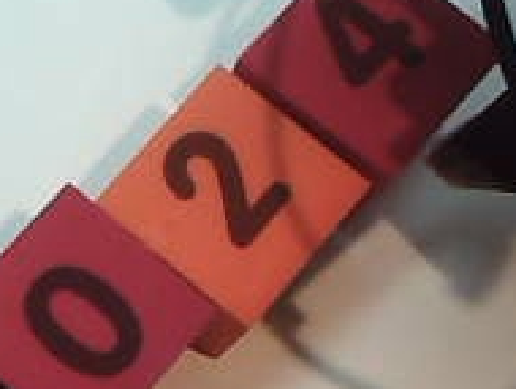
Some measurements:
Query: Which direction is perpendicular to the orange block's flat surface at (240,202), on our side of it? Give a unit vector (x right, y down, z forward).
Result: x=0.20, y=-0.21, z=-0.96
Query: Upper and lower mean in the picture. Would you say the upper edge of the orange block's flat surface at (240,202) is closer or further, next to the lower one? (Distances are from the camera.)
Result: further
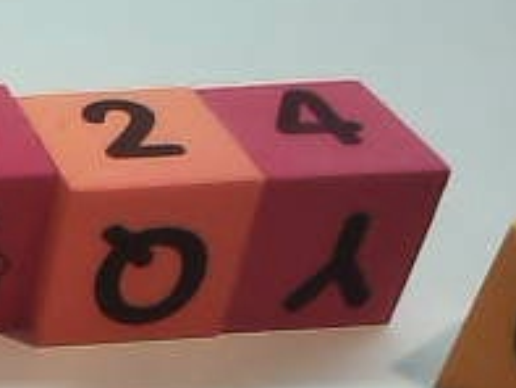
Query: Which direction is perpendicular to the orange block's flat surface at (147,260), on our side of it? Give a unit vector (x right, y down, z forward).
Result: x=0.40, y=0.54, z=-0.74
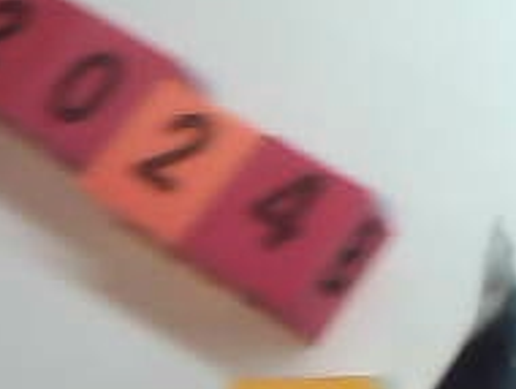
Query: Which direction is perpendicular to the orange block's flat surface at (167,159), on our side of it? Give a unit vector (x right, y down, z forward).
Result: x=-0.28, y=-0.36, z=-0.89
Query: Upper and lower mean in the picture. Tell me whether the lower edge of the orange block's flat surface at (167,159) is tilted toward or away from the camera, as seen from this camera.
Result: toward
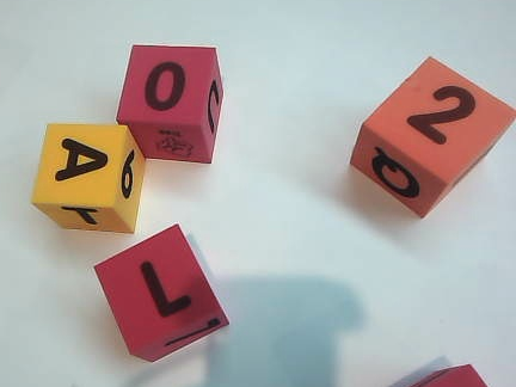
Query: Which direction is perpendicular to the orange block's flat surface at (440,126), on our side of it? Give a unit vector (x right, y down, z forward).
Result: x=-0.05, y=-0.36, z=-0.93
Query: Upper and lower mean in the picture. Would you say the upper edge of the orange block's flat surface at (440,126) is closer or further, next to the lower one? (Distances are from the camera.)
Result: further
